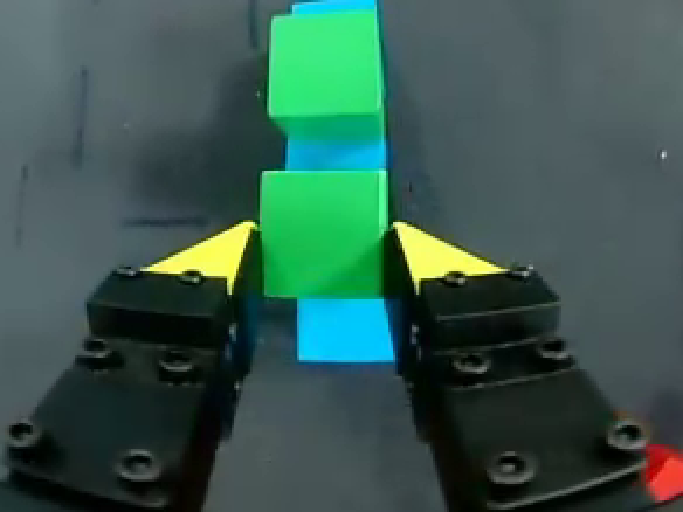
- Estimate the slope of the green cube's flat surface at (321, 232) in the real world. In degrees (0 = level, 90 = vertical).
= 4°
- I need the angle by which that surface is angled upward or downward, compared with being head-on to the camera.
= up by 4°
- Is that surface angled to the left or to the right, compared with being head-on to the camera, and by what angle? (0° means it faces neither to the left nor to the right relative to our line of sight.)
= left by 5°
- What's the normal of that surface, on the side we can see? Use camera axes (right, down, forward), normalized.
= x=-0.04, y=-0.03, z=-1.00
